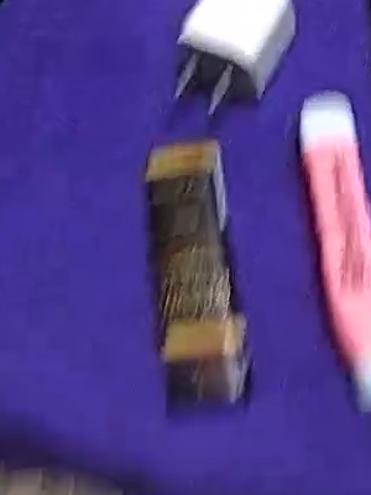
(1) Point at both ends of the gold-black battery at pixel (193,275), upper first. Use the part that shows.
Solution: (182,142) and (207,407)
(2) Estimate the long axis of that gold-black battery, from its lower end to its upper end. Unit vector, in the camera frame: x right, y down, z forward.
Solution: [-0.07, -0.92, 0.38]
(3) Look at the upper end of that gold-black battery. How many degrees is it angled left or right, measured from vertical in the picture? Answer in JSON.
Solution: {"direction": "left", "degrees": 5}
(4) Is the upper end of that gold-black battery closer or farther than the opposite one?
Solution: Farther
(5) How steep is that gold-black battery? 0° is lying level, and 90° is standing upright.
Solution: 0 degrees
